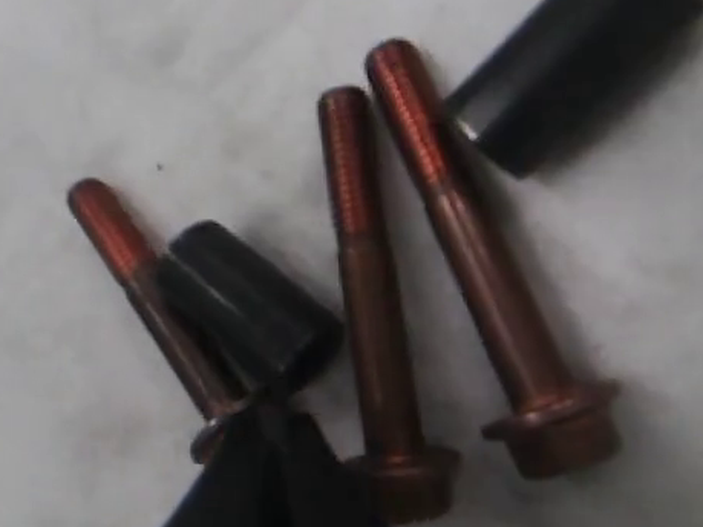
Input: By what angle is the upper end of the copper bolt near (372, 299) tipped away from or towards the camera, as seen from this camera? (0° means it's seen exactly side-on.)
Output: away from the camera by 8°
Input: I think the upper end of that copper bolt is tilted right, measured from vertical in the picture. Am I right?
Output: no
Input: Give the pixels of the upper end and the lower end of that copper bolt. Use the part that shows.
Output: (338, 87) and (409, 521)
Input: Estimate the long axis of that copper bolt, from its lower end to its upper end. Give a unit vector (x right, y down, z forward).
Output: (-0.15, -0.97, 0.18)
